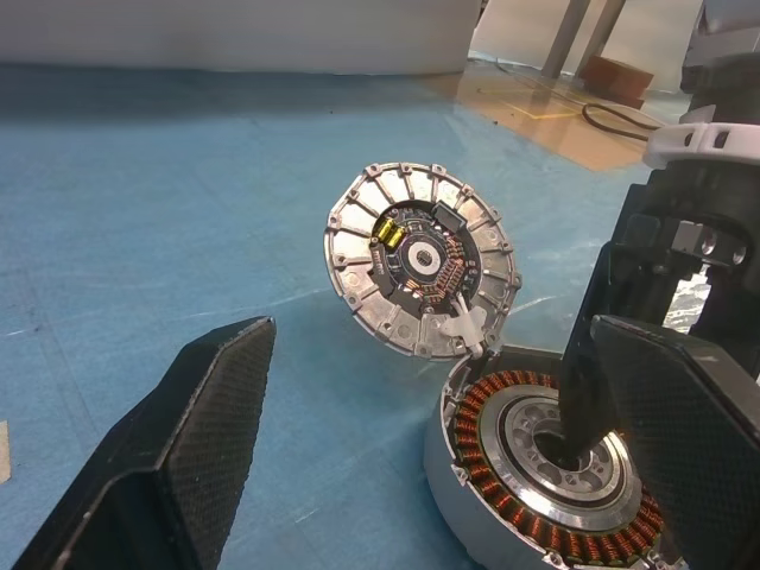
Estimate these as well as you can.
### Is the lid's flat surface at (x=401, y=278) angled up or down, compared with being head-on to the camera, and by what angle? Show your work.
Normal (right, down, forward): [0.39, -0.35, -0.85]
Result: up by 24 degrees

